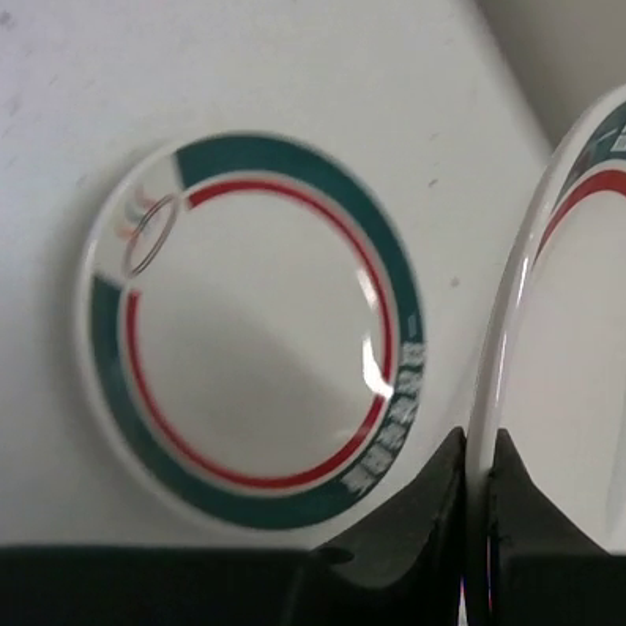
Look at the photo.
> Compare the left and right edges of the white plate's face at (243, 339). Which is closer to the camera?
The left edge
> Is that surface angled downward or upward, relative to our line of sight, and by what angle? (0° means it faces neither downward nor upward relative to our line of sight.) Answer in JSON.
{"direction": "up", "degrees": 5}
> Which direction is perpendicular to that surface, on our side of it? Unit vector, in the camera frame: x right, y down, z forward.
x=0.65, y=-0.10, z=-0.76
